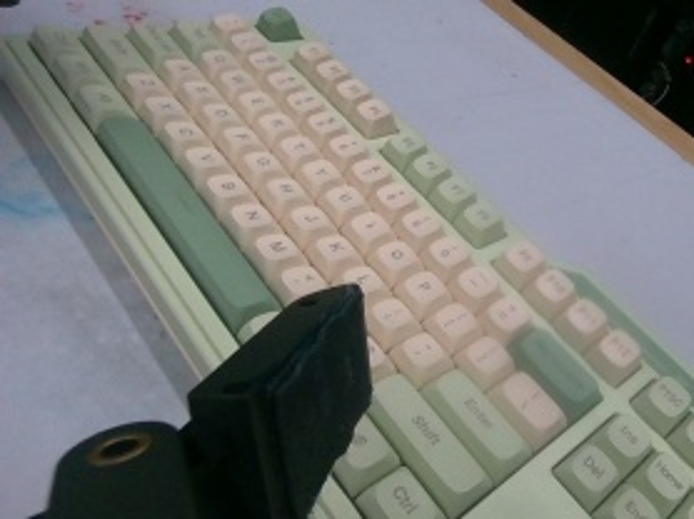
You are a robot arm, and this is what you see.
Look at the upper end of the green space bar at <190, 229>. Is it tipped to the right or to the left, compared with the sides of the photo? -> to the left
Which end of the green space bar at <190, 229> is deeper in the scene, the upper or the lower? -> the upper end
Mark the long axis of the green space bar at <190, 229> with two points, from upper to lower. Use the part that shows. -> <112, 117> and <257, 324>
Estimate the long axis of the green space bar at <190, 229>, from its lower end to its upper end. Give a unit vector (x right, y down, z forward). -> [-0.51, -0.65, 0.57]
